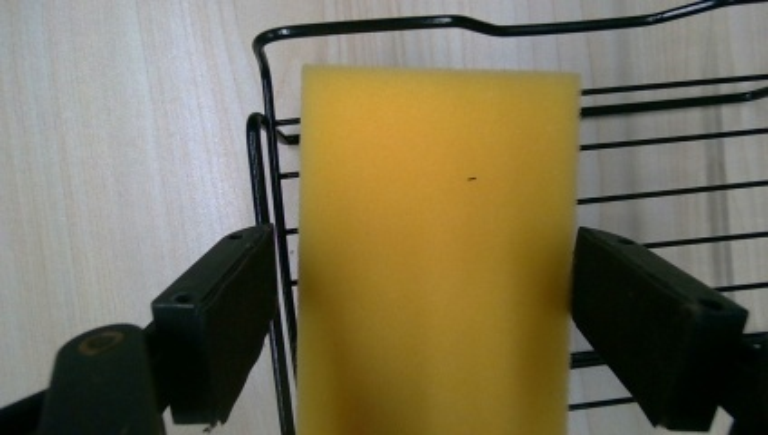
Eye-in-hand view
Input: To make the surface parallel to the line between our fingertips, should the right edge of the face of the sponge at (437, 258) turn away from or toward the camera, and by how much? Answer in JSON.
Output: {"turn": "toward", "degrees": 2}
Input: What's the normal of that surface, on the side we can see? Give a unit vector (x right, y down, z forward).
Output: x=0.04, y=0.04, z=-1.00
